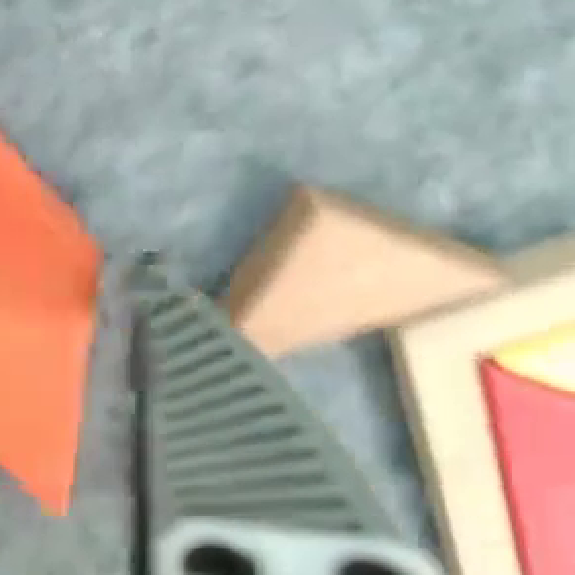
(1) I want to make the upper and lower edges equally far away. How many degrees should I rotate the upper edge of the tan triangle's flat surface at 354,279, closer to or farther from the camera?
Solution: turn it farther from the camera by 36°
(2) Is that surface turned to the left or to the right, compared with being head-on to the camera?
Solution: right
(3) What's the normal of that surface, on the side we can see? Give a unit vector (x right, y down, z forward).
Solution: [0.33, 0.55, -0.77]
